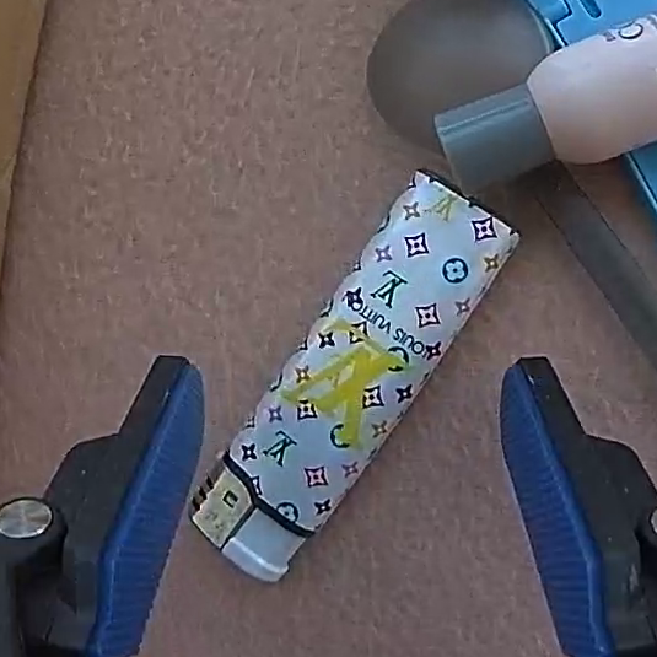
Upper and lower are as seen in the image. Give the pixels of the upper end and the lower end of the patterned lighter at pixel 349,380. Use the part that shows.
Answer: 473,201 and 219,554
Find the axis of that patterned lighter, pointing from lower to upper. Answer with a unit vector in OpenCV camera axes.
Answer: (0.57, -0.81, -0.15)
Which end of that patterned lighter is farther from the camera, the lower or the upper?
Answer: The lower end
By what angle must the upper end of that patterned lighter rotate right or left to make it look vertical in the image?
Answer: Turn it 36 deg left
